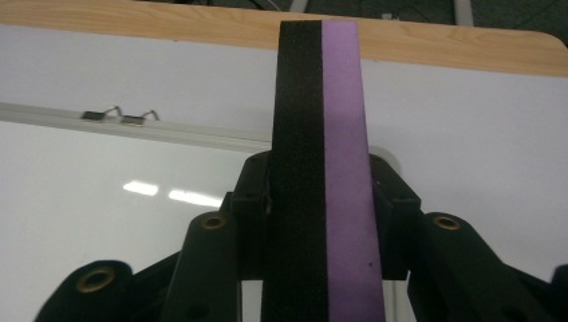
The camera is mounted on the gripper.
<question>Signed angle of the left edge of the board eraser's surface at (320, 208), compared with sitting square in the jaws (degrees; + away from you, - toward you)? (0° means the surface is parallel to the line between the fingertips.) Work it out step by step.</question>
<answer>Normal (right, down, forward): x=-0.03, y=-0.45, z=-0.89
Line between the fingertips: x=1.00, y=0.01, z=0.01
Result: 2</answer>
